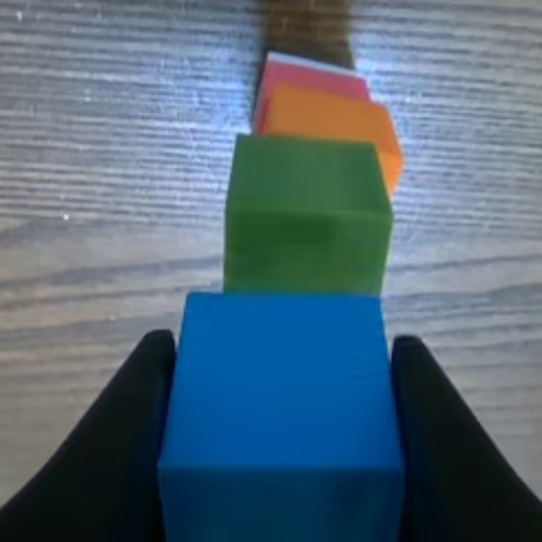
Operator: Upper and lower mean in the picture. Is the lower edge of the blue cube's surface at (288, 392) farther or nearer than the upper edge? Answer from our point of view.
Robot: nearer
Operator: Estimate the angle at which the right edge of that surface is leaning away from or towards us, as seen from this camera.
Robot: away from us by 4°
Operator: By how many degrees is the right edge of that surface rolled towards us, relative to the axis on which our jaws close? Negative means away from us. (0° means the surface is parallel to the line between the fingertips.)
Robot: -2
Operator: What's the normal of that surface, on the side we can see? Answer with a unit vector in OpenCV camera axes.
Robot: x=0.04, y=-0.70, z=-0.71
